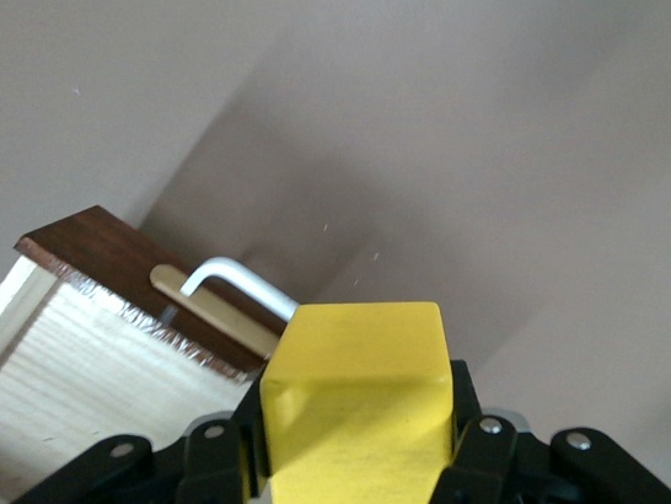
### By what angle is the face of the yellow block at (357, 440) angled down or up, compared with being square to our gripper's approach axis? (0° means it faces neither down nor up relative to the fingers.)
Down by 6°

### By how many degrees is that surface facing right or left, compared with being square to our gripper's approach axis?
0°

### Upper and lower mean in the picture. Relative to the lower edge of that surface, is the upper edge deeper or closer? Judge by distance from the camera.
Closer

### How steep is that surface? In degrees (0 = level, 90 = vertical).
5°

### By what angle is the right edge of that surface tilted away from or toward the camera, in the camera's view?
Toward by 5°

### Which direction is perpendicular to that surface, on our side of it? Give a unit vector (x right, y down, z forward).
(-0.12, 0.30, -0.95)

